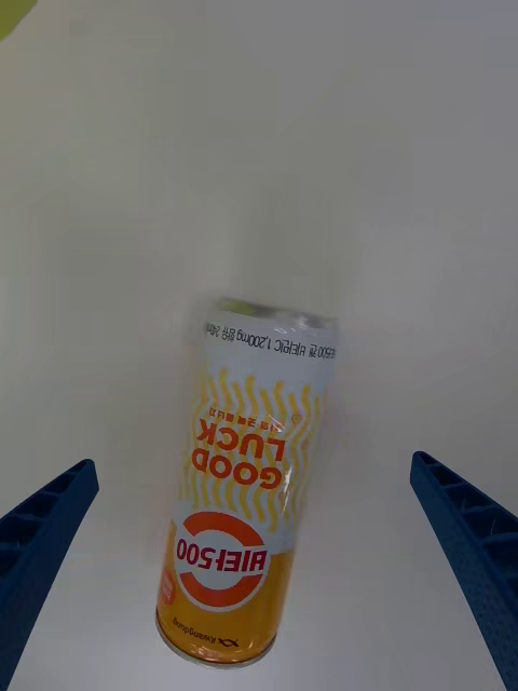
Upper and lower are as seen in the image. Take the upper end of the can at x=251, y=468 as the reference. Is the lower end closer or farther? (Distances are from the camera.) Farther.
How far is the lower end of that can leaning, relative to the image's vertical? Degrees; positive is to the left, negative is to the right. 12
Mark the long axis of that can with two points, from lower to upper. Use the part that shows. x=211, y=664 and x=283, y=309
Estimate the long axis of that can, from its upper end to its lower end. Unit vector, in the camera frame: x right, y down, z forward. [-0.20, 0.98, 0.09]
